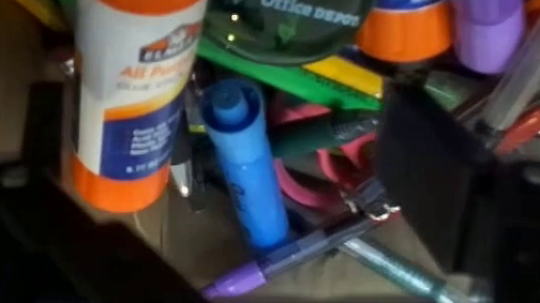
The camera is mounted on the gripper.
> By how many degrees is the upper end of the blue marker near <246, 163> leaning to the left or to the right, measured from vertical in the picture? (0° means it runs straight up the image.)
Left by 16°.
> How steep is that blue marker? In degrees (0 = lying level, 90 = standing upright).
1°.
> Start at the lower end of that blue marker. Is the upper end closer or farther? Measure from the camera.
Closer.
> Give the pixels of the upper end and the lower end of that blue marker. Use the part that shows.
<223, 80> and <271, 249>
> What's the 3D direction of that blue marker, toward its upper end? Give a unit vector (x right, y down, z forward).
(-0.10, -0.46, -0.88)
